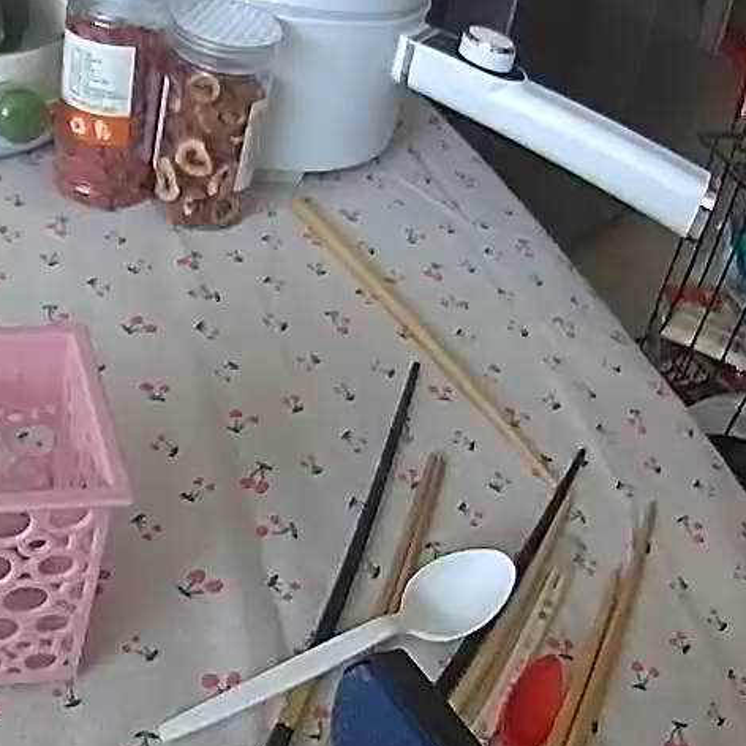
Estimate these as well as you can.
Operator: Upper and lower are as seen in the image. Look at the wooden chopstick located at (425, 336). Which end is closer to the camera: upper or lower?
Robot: Lower.
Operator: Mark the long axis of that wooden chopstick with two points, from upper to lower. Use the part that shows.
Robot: (294, 201) and (549, 478)
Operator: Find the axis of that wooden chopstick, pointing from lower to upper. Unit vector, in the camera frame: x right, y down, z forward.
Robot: [-0.57, -0.65, 0.50]
